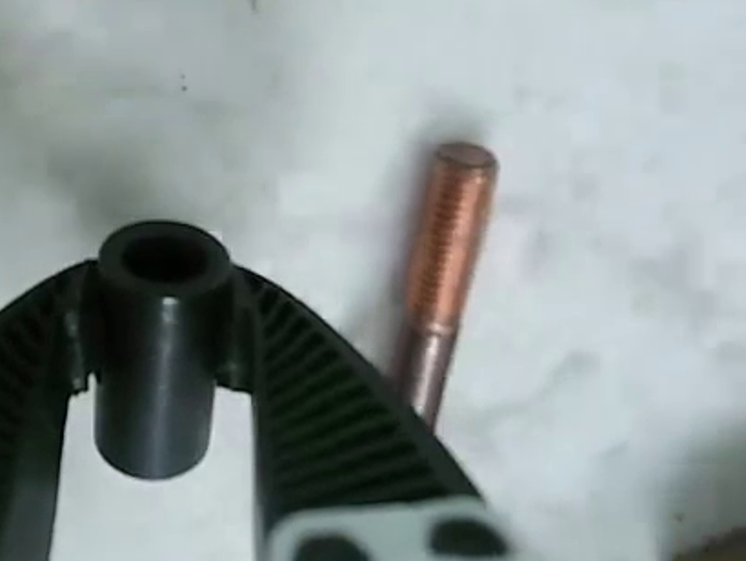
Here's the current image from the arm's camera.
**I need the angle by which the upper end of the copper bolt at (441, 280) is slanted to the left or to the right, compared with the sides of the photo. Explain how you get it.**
Ends: upper (471, 144); lower (411, 419)
Result: To the right by 12°

